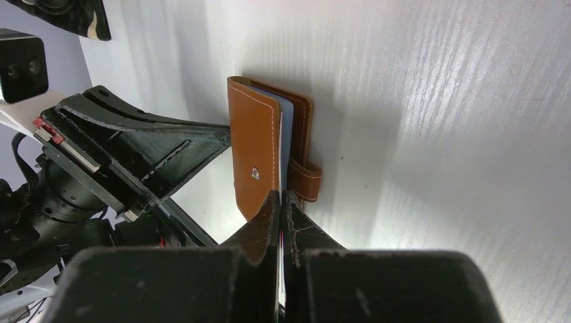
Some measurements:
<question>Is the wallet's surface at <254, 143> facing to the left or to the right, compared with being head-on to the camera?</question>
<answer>left</answer>
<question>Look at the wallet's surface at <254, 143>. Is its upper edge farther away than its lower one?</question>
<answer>no</answer>
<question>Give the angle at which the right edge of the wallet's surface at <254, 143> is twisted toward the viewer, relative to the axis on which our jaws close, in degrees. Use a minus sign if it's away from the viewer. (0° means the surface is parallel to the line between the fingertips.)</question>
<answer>58</answer>
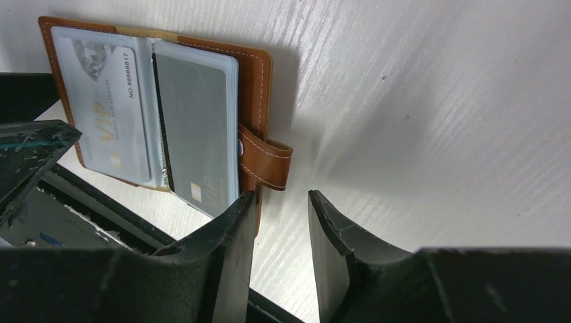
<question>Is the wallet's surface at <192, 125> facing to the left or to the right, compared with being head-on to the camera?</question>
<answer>left</answer>
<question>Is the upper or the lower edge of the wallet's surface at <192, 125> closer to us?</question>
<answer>upper</answer>
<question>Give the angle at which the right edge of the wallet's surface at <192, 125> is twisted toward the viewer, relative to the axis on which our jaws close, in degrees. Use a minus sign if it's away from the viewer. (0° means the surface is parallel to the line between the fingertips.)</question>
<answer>29</answer>
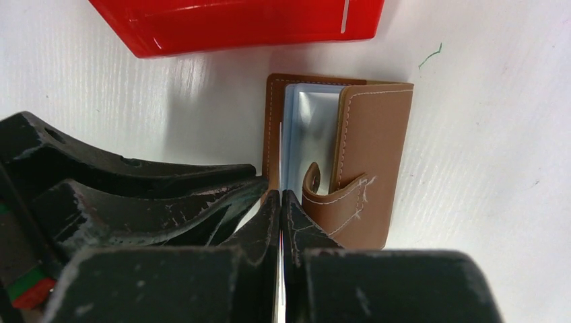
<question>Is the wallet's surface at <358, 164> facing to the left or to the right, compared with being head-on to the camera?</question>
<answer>right</answer>
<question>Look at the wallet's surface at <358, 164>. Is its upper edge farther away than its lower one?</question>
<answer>no</answer>
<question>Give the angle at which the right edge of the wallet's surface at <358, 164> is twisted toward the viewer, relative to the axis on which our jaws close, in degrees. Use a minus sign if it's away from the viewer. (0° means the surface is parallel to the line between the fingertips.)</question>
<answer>-48</answer>
